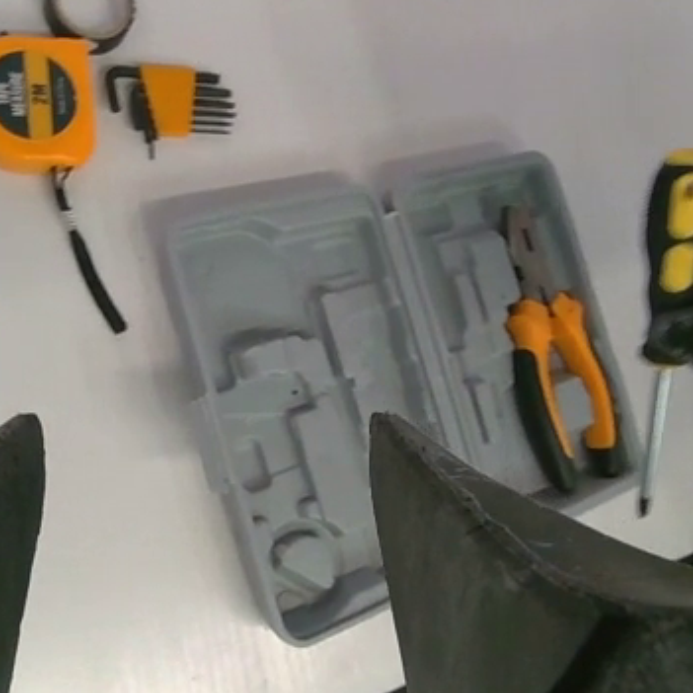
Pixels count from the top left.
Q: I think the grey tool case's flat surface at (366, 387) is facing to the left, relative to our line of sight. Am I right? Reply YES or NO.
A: NO
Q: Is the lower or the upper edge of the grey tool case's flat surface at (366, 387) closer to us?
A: Lower
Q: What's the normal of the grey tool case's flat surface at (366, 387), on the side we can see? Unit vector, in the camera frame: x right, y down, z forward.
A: (0.45, -0.20, -0.87)
